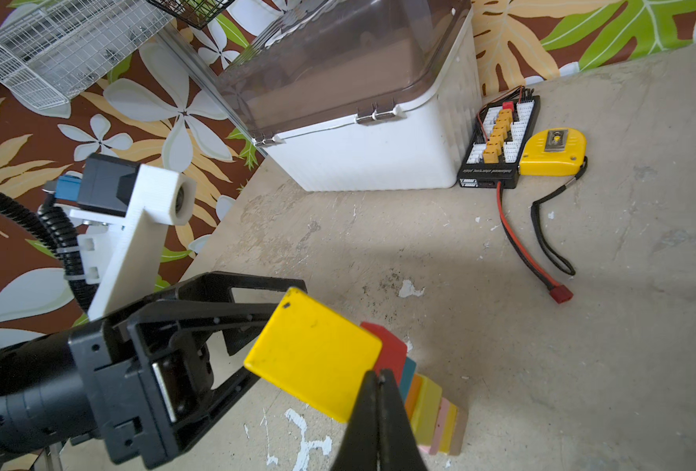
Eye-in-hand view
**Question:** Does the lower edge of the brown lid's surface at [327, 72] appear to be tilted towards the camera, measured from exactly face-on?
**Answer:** no

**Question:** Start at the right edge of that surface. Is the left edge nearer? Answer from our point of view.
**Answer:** no

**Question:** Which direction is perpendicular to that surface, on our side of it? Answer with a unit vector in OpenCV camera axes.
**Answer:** (-0.47, 0.79, -0.40)

